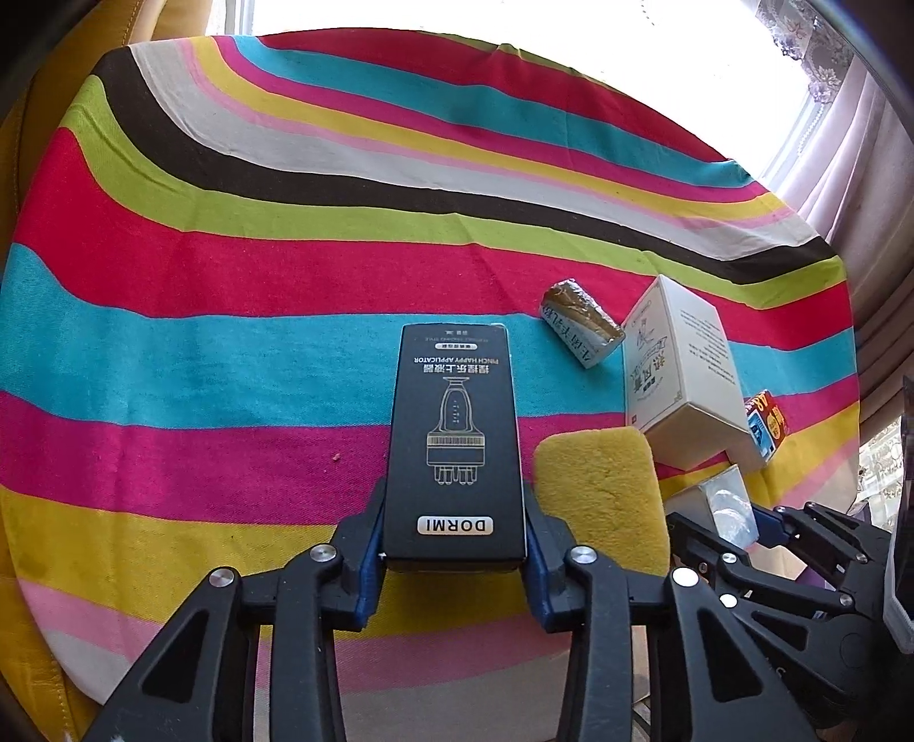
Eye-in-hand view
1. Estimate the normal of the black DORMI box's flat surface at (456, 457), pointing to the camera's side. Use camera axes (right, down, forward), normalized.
(0.03, -0.60, -0.80)
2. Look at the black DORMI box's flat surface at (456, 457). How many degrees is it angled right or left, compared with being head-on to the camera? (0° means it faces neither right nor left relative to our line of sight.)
right by 2°
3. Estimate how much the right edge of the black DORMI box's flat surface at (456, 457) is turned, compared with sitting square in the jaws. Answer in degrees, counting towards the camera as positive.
0
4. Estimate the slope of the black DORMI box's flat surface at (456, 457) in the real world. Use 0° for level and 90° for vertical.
11°
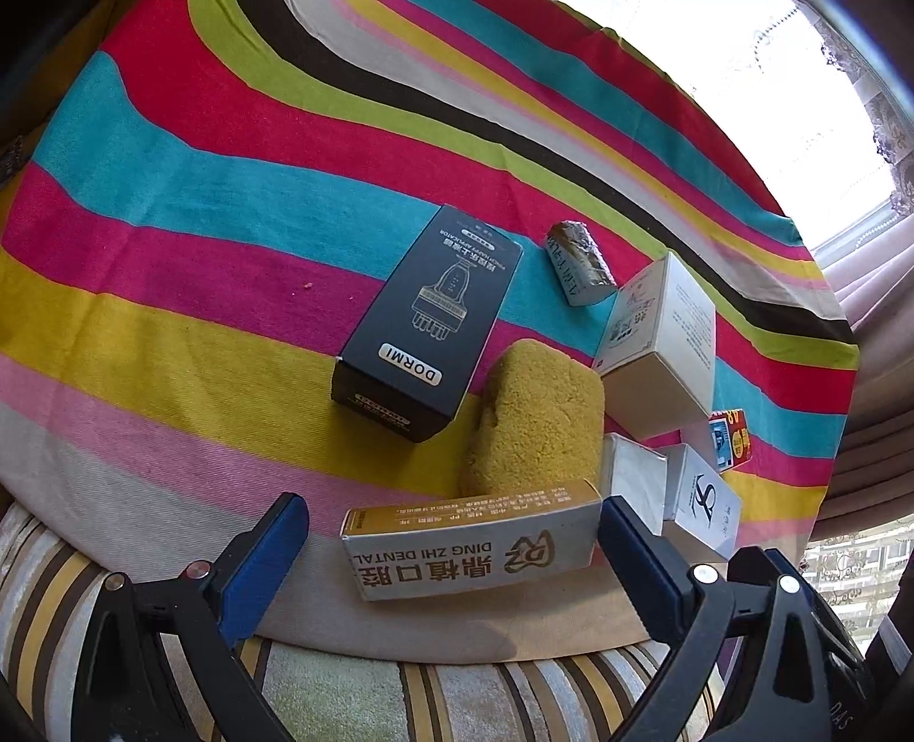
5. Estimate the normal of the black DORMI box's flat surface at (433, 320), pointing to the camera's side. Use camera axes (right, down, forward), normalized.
(0.37, -0.34, -0.87)
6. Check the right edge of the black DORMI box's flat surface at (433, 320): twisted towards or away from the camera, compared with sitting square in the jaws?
away from the camera
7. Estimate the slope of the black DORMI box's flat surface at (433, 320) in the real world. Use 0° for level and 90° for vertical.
1°
